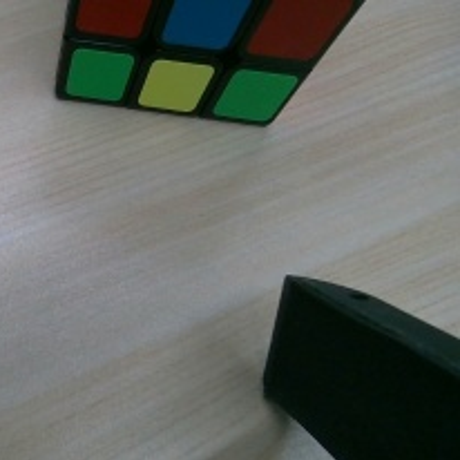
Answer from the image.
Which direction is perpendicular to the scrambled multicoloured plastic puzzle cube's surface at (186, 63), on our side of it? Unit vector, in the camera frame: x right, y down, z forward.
[0.08, 0.82, -0.56]
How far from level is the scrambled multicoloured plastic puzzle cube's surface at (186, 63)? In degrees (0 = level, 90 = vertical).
87 deg
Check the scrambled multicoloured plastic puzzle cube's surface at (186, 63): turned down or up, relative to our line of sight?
down
